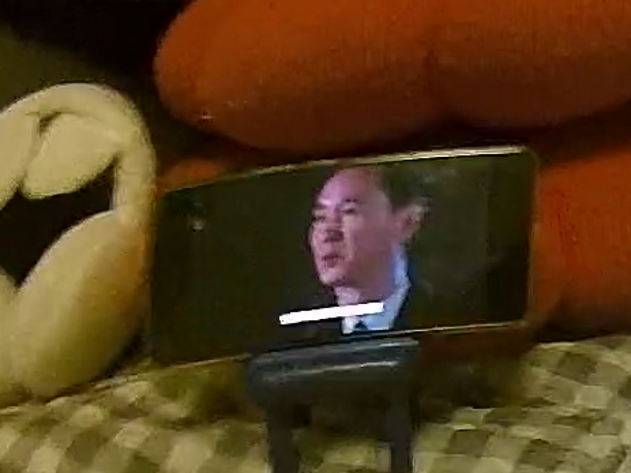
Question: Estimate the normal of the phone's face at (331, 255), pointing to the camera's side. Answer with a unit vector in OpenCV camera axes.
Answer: (-0.18, -0.16, -0.97)

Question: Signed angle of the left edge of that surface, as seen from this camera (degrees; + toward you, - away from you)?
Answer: -9

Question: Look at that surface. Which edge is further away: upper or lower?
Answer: The upper edge.

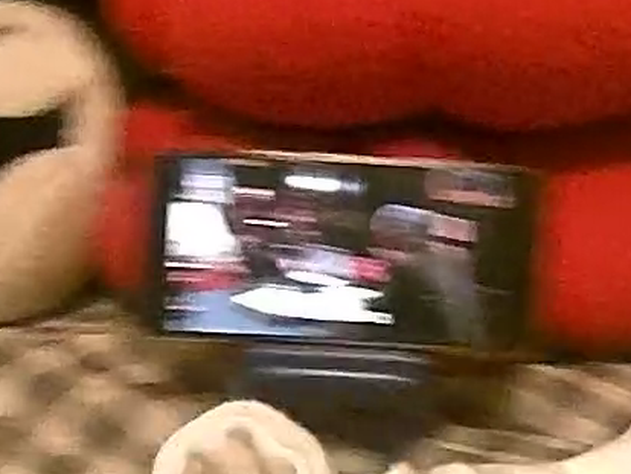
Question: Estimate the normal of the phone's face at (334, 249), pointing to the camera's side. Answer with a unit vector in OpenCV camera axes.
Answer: (-0.07, -0.14, -0.99)

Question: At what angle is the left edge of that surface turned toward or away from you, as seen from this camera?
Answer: Away from me by 3 degrees.

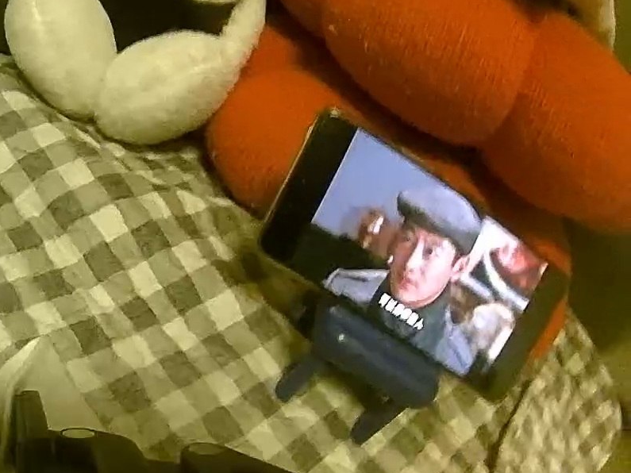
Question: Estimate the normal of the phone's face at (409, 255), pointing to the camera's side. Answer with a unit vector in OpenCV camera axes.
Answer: (0.15, 0.12, -0.98)

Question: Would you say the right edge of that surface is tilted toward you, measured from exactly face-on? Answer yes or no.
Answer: No.

